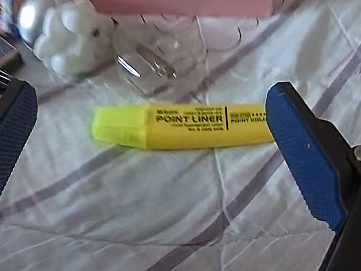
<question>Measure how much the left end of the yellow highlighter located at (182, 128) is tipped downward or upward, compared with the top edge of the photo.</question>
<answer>1 degree up.</answer>
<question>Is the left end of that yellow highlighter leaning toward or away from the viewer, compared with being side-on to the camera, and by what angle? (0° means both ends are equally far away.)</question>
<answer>1 degree away.</answer>
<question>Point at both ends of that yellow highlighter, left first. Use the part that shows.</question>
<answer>(91, 124) and (273, 125)</answer>
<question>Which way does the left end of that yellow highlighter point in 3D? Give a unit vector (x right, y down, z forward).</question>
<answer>(-1.00, -0.02, 0.03)</answer>
